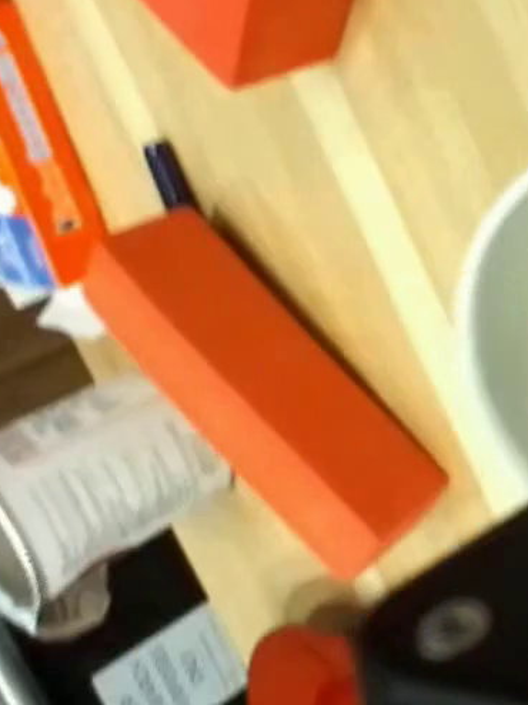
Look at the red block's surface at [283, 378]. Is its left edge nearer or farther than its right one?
nearer
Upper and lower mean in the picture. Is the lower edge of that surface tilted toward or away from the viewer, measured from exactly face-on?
toward
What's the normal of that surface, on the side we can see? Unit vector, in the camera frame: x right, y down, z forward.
[0.17, -0.51, -0.84]
